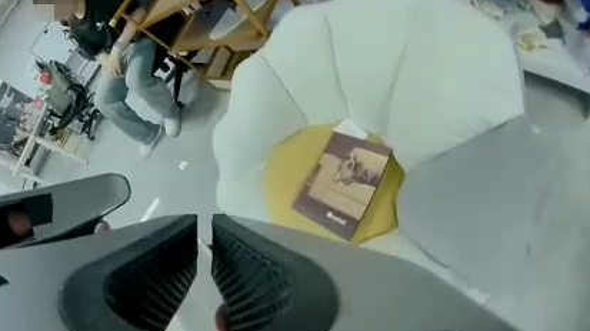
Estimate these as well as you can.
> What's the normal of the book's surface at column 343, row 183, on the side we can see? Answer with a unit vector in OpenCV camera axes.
[-0.31, -0.36, -0.88]
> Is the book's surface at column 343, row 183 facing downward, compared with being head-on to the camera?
nope
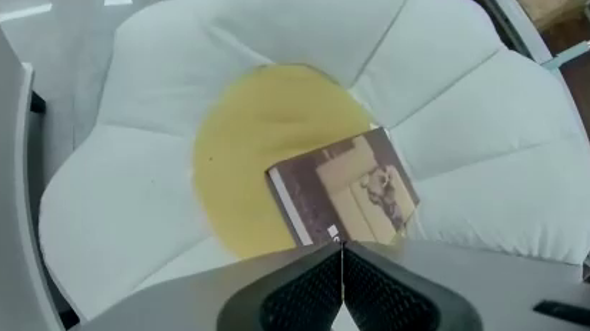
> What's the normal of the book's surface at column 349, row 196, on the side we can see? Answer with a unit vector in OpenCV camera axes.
[0.47, -0.29, -0.84]
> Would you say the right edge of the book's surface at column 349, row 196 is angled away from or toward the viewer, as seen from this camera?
away
